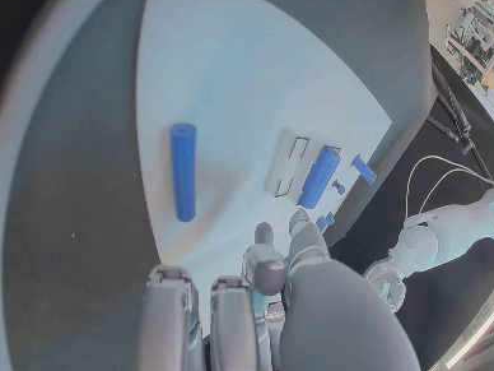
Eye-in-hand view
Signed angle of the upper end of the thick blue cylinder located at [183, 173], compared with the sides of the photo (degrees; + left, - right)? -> 2
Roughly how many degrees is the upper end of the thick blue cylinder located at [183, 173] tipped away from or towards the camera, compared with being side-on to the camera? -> towards by 33°
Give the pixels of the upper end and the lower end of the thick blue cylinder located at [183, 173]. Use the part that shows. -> [184, 123] and [186, 221]
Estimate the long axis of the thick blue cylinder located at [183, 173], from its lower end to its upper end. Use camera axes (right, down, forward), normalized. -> x=0.18, y=-0.82, z=-0.55
